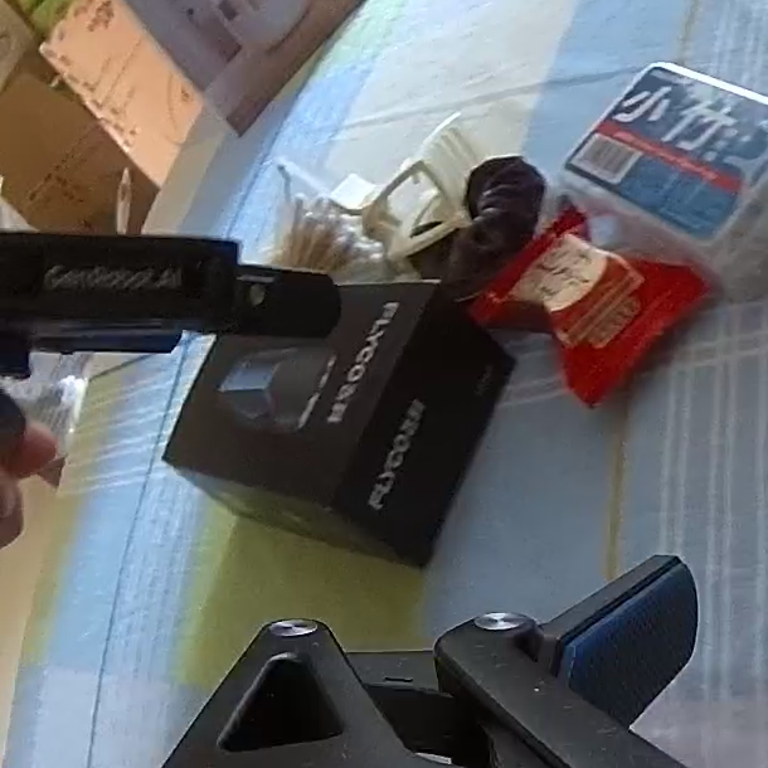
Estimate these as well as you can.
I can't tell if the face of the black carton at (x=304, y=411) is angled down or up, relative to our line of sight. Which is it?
up

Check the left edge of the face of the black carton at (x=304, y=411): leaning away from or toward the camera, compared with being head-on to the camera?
away from the camera

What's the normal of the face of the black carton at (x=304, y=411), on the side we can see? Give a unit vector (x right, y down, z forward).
(-0.66, -0.49, -0.57)

